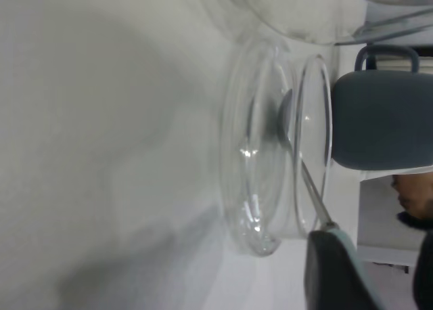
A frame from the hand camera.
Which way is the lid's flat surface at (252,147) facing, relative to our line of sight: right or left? right
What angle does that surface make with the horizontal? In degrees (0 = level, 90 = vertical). 2 deg
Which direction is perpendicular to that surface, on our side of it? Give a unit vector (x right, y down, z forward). (0.90, 0.06, -0.44)
